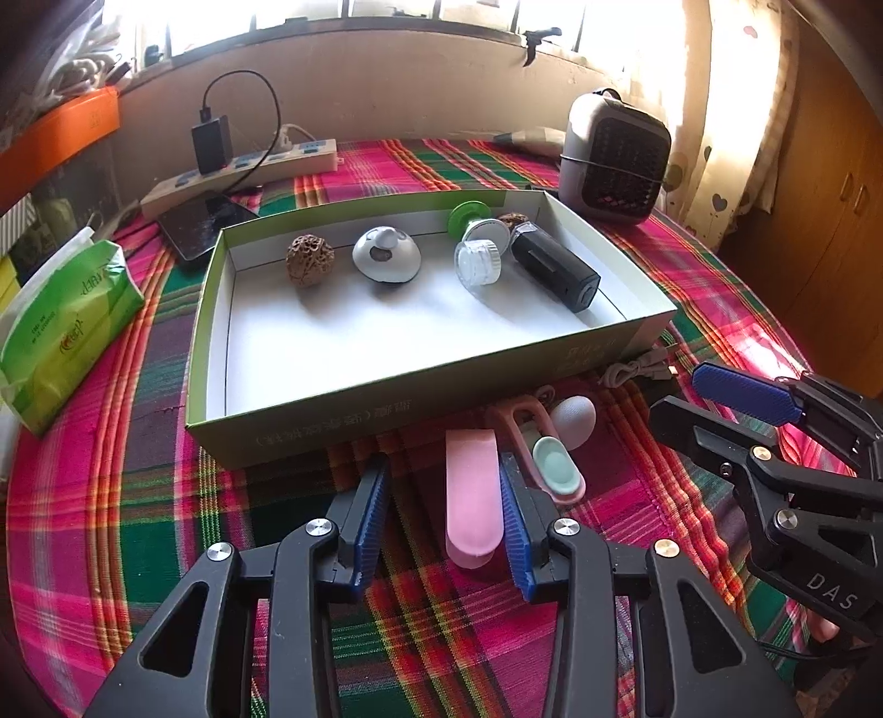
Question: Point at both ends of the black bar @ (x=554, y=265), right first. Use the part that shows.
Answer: (x=593, y=302) and (x=513, y=229)

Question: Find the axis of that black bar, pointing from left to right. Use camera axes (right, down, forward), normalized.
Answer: (0.51, 0.72, -0.47)

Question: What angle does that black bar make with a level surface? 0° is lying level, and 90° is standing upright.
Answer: 3 degrees

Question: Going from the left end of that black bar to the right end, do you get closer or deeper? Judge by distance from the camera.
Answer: closer

